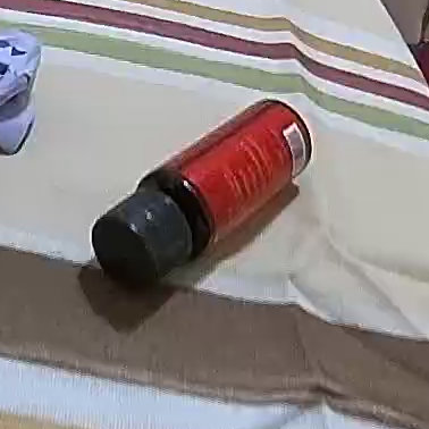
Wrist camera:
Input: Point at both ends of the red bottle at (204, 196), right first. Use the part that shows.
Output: (302, 118) and (103, 273)
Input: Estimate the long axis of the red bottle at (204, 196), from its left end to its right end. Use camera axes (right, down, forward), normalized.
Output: x=0.62, y=-0.48, z=0.63
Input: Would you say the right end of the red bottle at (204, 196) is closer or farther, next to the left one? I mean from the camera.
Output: Farther.
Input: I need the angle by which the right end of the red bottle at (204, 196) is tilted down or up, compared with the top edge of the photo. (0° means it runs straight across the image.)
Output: 38 degrees up.
